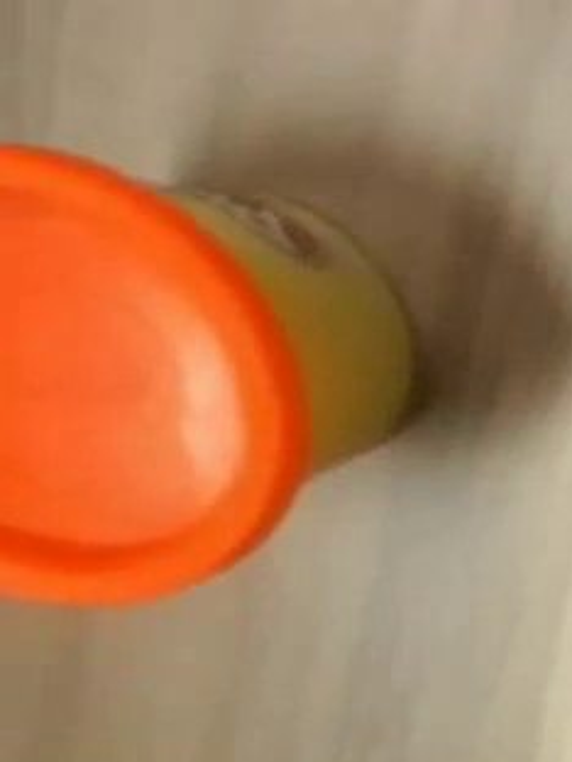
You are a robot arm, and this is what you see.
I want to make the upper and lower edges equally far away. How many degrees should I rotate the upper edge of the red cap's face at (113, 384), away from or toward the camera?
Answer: Turn it 15 deg away from the camera.
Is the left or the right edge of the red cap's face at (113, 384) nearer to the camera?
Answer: The right edge.
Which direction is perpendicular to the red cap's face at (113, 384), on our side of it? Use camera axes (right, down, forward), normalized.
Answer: [-0.48, 0.22, -0.85]
